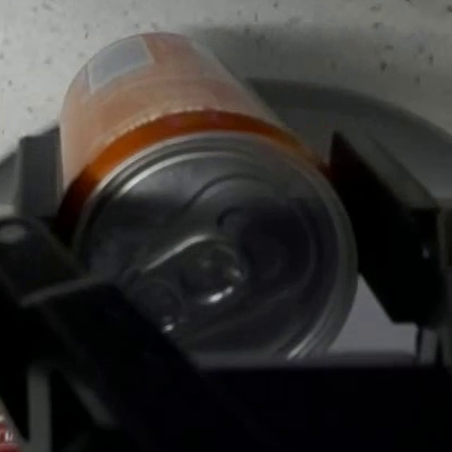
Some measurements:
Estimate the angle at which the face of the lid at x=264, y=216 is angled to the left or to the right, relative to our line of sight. 15° to the right.
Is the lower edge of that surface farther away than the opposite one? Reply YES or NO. YES
